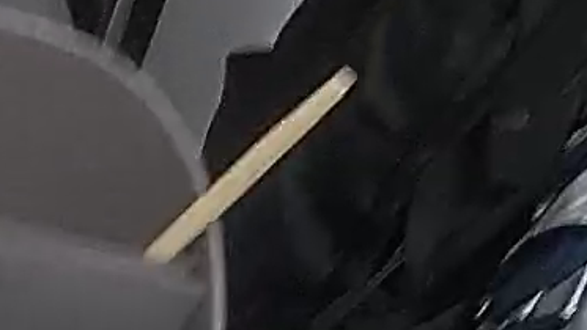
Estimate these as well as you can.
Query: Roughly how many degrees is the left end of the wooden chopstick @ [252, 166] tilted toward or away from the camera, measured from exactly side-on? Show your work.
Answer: Ends: left [150, 261]; right [353, 71]
Axis, right to left (right, down, forward): (-0.73, 0.67, 0.14)
Result: away by 10°
